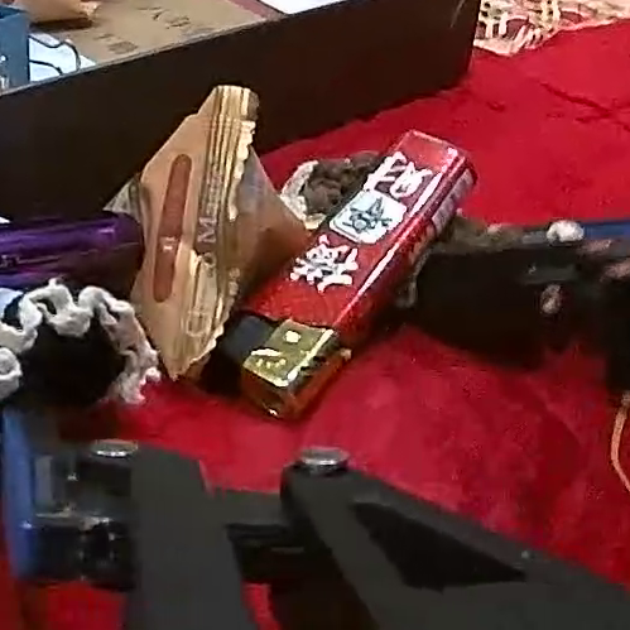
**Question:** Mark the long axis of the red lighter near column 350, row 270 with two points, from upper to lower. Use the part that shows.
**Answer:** column 448, row 139 and column 245, row 397

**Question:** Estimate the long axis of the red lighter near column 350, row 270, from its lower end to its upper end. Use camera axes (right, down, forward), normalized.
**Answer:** x=0.55, y=-0.66, z=0.51

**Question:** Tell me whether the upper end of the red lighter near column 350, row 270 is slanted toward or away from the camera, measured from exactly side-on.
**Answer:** away

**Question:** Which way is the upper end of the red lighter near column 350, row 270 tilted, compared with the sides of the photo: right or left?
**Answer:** right

